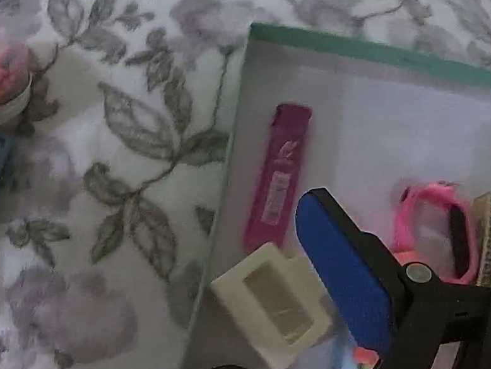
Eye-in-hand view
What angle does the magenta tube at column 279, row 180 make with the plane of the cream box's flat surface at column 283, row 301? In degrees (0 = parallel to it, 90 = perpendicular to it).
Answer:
14°
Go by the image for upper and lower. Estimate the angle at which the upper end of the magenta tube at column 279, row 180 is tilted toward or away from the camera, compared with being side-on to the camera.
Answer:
22° away from the camera
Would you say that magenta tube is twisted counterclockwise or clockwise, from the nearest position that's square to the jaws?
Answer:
Clockwise
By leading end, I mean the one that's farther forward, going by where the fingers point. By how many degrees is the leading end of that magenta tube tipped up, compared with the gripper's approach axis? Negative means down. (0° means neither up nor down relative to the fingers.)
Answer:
44
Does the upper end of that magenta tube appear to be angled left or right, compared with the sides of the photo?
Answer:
Right
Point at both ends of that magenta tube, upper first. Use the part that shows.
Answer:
column 296, row 103 and column 257, row 255
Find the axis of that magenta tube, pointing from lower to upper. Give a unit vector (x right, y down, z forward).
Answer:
[0.26, -0.91, 0.33]
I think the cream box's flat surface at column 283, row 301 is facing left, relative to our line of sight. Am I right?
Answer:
No
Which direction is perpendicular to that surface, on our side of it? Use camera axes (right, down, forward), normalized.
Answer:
[0.37, -0.46, -0.81]
